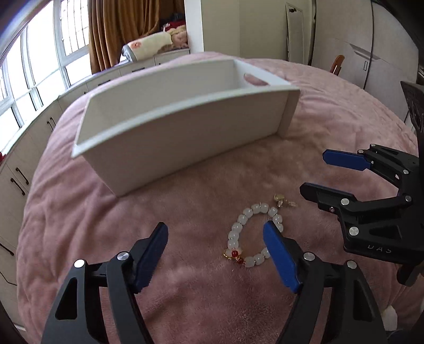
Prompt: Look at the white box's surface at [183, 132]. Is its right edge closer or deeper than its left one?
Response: Deeper.

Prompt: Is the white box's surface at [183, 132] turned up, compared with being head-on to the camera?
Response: No.

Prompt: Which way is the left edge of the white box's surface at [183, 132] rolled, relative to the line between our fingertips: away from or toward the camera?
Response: Toward.

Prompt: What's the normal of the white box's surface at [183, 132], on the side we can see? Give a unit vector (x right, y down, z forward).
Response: (0.48, 0.73, -0.49)

